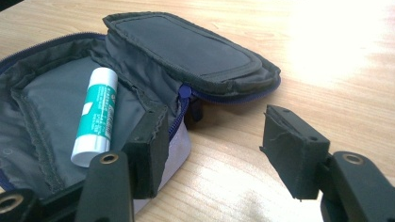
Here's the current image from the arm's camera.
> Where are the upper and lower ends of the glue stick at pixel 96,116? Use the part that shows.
105,67 and 87,166
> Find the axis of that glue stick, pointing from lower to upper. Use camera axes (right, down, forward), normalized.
[-0.17, -0.76, 0.63]
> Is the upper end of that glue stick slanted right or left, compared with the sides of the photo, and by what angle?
10 degrees right
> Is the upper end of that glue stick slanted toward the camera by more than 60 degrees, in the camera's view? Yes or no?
no
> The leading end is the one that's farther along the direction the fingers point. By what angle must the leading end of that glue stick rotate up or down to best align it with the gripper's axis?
turn it 32 degrees down
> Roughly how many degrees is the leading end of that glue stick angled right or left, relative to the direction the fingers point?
12 degrees left
